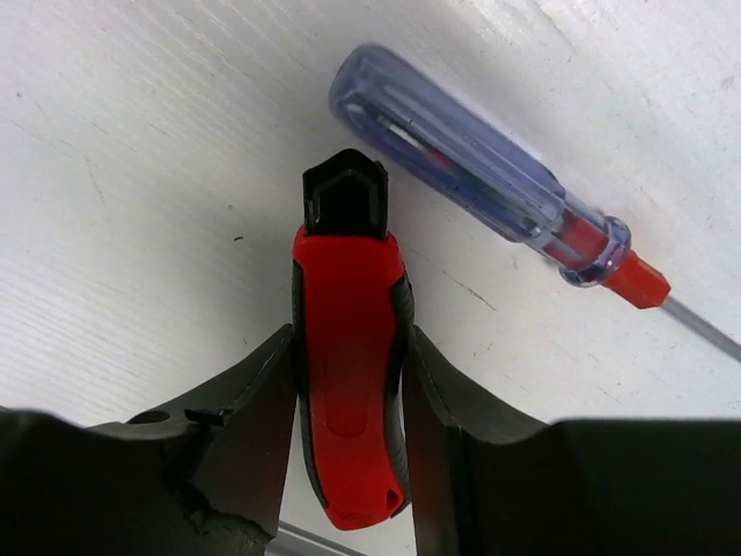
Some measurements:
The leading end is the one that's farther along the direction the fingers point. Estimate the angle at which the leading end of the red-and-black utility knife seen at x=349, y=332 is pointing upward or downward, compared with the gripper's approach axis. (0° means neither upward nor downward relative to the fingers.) 68° up
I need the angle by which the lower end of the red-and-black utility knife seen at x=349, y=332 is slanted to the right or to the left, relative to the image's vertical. 1° right
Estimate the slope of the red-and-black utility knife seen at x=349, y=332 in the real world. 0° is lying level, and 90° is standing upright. 6°
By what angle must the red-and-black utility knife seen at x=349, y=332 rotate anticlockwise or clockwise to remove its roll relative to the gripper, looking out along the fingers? 0°
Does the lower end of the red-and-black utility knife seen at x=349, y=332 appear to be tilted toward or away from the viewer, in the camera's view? Away
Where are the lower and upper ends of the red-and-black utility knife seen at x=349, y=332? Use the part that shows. x=353, y=530 and x=346, y=149
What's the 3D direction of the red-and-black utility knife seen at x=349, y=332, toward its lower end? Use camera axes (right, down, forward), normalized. (-0.01, 0.89, 0.47)
